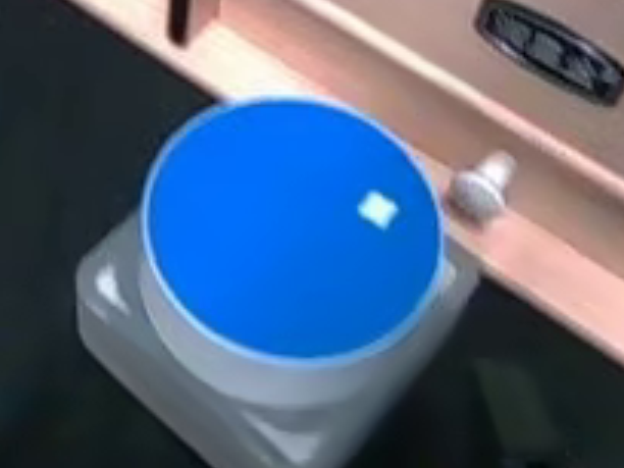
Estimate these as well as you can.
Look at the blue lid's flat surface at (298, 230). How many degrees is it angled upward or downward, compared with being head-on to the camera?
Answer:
upward by 30 deg
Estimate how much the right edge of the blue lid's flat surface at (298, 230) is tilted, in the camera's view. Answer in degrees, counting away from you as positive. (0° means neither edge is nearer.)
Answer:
6
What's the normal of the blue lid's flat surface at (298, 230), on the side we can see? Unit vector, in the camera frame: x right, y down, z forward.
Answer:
(0.10, -0.49, -0.87)
